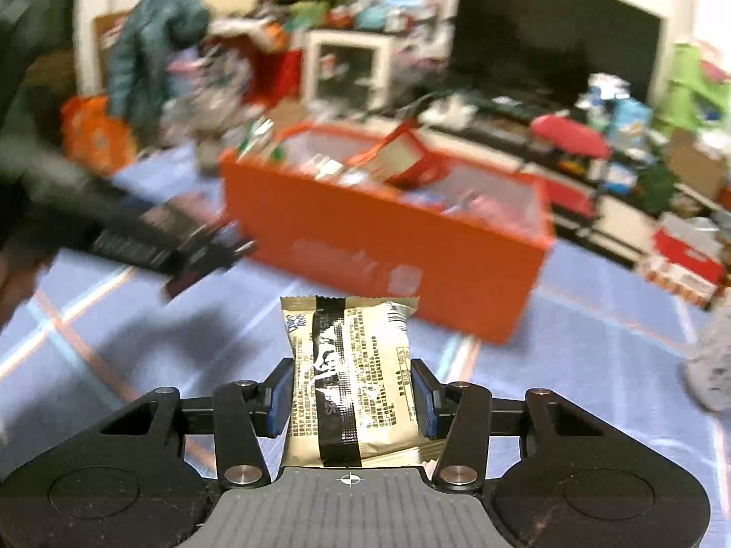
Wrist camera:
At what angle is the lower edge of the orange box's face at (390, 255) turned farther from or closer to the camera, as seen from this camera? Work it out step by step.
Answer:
Normal (right, down, forward): [-0.36, 0.52, -0.78]
Result: farther by 30°
